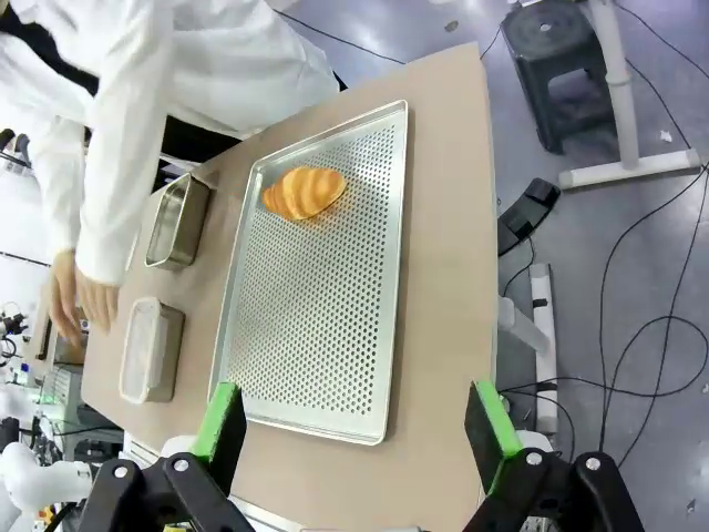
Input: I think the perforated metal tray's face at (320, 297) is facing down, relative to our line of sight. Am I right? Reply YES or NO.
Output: NO
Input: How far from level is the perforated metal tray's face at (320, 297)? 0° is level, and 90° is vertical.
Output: 0°
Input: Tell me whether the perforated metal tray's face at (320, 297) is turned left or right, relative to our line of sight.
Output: left
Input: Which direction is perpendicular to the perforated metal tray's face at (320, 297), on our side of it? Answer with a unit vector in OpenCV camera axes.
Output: [-0.60, -0.31, -0.74]
